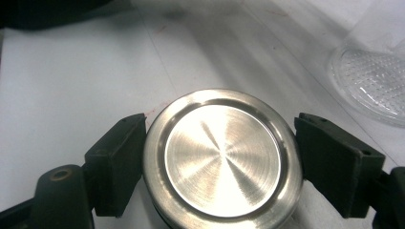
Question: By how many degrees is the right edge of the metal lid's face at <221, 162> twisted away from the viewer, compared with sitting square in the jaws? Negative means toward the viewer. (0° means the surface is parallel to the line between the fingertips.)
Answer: 0

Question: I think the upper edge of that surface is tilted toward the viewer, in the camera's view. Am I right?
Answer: no

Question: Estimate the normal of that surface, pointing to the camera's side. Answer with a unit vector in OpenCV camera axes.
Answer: (0.01, -0.50, -0.86)

